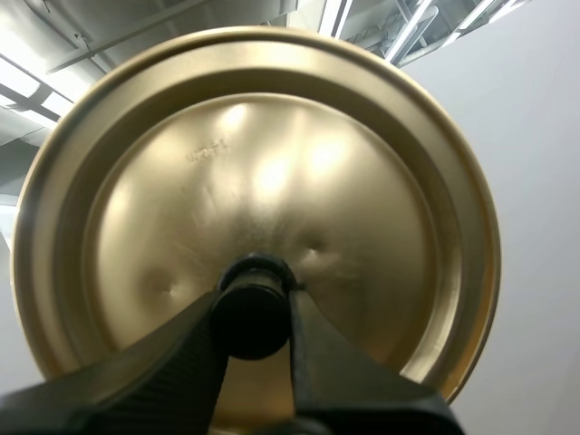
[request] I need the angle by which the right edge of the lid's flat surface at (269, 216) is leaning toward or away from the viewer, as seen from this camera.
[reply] 3 deg toward
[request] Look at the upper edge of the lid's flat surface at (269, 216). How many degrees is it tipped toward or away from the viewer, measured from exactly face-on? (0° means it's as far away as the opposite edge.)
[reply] 3 deg toward
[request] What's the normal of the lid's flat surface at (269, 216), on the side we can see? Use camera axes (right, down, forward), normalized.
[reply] x=0.00, y=0.05, z=-1.00
